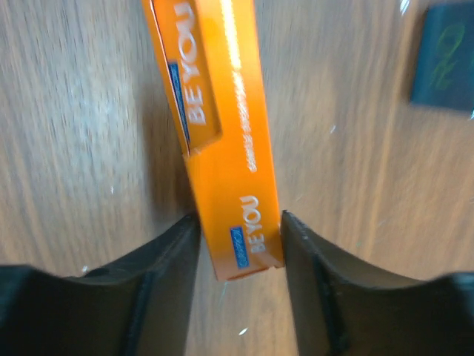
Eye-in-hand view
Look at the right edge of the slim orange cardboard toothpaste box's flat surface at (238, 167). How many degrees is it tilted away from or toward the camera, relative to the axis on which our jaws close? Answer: 9 degrees away from the camera
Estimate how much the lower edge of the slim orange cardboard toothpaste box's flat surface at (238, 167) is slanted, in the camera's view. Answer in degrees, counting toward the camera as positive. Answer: -21
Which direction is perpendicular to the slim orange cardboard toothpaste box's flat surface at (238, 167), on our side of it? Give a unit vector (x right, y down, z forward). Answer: x=0.13, y=0.38, z=-0.91
